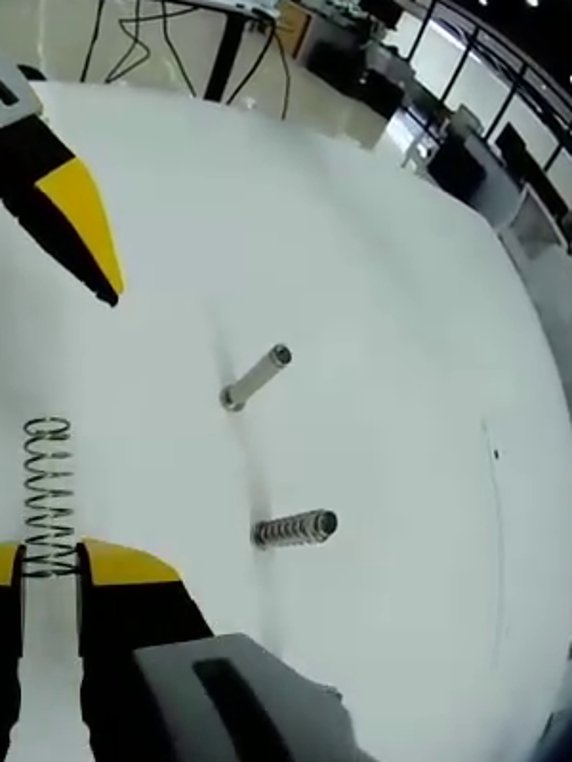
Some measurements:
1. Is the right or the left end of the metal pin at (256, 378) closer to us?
The right end
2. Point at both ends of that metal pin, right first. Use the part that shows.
(288, 348) and (224, 406)
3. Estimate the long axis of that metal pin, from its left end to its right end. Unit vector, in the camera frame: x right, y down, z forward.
[0.54, -0.41, -0.73]
